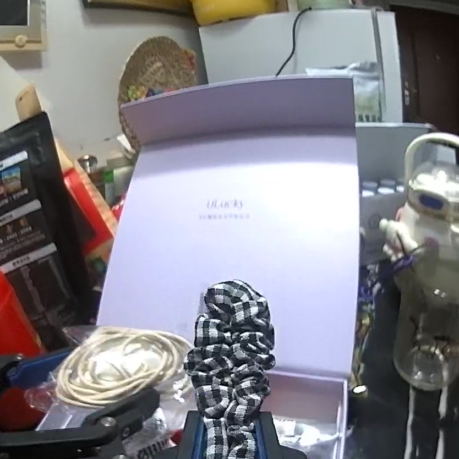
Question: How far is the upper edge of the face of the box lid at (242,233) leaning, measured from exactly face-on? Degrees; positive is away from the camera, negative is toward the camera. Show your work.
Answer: Normal (right, down, forward): (-0.30, -0.43, -0.85)
Result: 26

